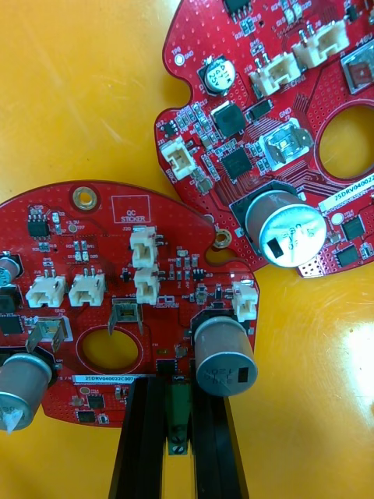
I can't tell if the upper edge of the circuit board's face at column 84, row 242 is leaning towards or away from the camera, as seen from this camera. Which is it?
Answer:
towards
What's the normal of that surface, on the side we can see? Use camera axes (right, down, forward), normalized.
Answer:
[0.02, 0.40, -0.92]
